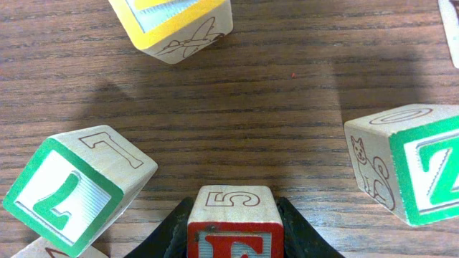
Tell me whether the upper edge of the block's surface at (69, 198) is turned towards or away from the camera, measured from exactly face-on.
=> towards
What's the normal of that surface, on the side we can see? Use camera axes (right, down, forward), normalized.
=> [-0.05, 0.12, -0.99]
